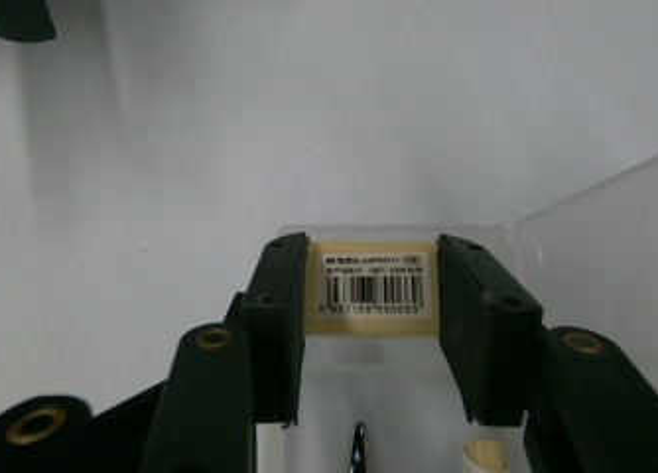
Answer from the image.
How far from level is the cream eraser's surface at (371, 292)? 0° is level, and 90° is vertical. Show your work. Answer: Normal (right, down, forward): x=-0.06, y=-0.27, z=-0.96
Up: x=-0.05, y=-0.36, z=-0.93
Result: 5°
